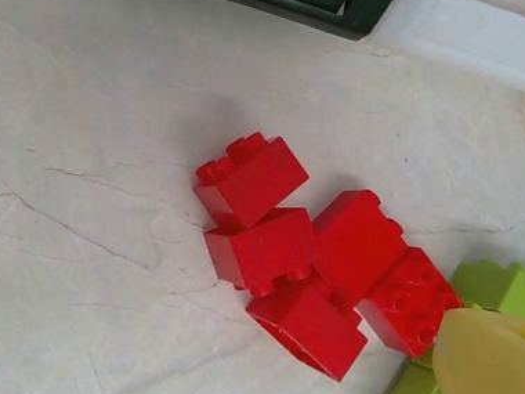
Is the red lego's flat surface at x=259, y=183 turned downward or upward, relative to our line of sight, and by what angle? Up by 4°.
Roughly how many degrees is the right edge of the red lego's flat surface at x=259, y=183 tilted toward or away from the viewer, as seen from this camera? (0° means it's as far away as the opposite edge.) Away by 22°.
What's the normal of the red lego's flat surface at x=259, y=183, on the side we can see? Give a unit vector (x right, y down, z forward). x=0.37, y=-0.05, z=-0.93
